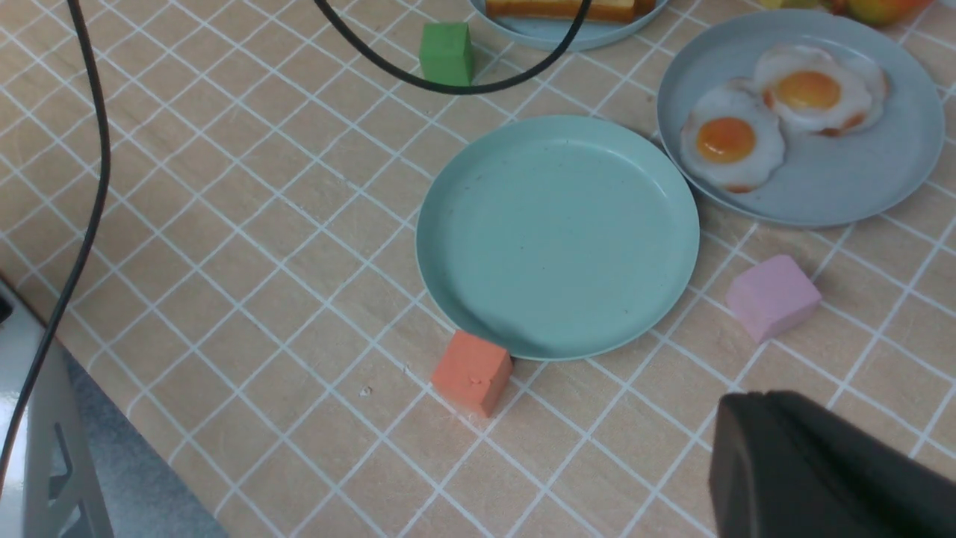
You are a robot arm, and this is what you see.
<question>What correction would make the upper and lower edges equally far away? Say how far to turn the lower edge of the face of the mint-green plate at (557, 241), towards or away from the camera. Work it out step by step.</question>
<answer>Normal (right, down, forward): (-0.15, -0.45, -0.88)
Result: turn it away from the camera by 29 degrees</answer>
